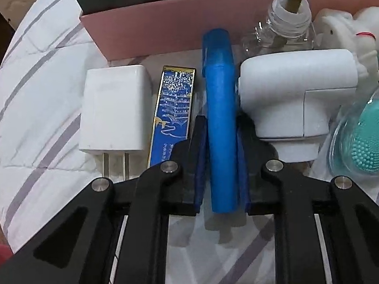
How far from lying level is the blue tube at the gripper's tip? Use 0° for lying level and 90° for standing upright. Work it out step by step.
Ends: upper [217, 29]; lower [225, 212]
Axis, lower to upper (right, down, forward): [-0.01, -1.00, 0.06]
Up: [-0.11, -0.20, -0.97]
Result: 8°
